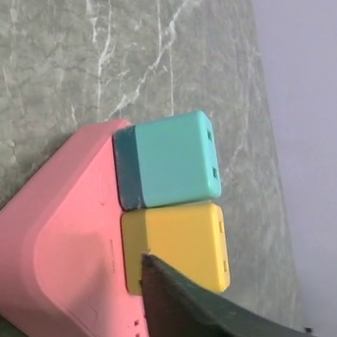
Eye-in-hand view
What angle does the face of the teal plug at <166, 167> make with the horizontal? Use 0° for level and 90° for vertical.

77°

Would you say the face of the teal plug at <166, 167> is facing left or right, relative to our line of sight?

left

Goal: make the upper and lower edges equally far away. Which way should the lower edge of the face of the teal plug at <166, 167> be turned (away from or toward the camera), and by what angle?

turn it 8° away from the camera

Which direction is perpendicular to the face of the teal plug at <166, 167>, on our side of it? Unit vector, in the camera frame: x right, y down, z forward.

(-0.23, -0.13, -0.96)

